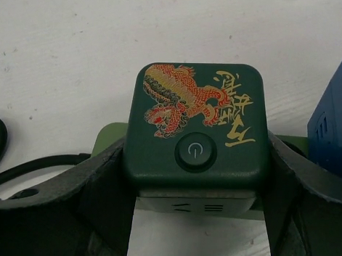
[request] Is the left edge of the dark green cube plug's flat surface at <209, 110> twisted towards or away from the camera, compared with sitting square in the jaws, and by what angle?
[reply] Towards by 1°
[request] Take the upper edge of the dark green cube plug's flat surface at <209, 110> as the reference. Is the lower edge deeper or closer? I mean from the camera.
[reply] Closer
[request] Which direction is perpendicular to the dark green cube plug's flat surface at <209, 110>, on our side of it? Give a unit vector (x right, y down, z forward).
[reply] (-0.12, -0.36, -0.93)
